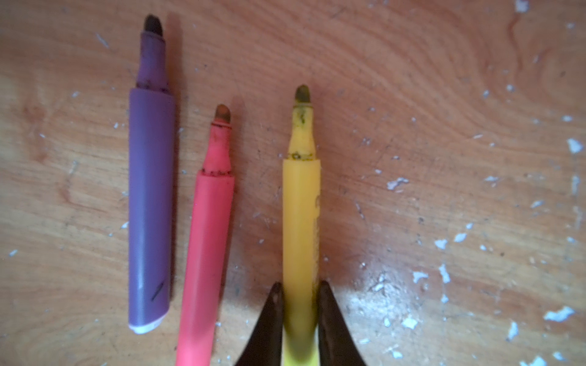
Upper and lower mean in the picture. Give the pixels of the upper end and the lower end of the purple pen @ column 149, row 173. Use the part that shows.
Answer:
column 151, row 15 and column 147, row 332
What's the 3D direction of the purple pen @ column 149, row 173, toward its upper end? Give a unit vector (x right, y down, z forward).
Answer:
x=0.11, y=-0.98, z=-0.17
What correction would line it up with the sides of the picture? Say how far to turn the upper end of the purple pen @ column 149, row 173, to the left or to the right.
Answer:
Turn it to the left by 1°
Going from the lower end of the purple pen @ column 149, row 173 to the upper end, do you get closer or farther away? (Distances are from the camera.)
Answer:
Closer
